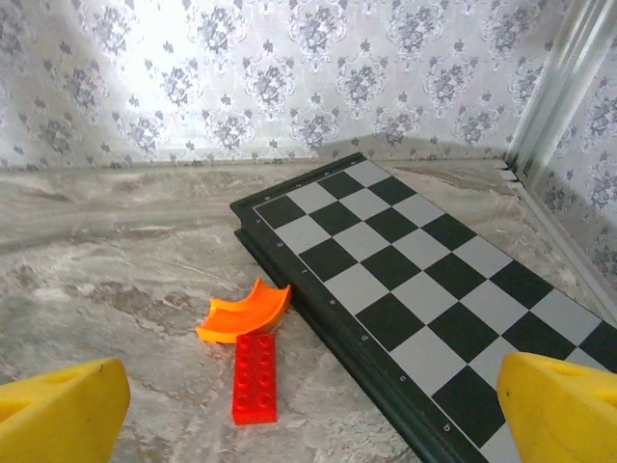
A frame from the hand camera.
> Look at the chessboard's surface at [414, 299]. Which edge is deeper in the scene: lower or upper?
The upper edge.
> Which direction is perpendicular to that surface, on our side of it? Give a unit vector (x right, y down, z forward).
x=0.01, y=-0.72, z=-0.69
